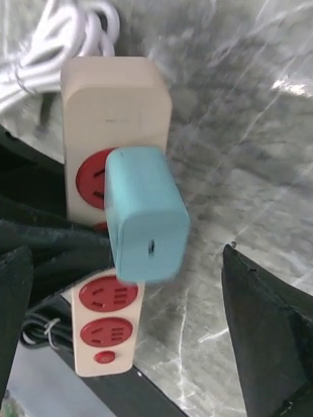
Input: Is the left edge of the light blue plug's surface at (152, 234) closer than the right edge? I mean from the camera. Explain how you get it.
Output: Normal (right, down, forward): x=0.18, y=0.65, z=-0.74
Result: yes
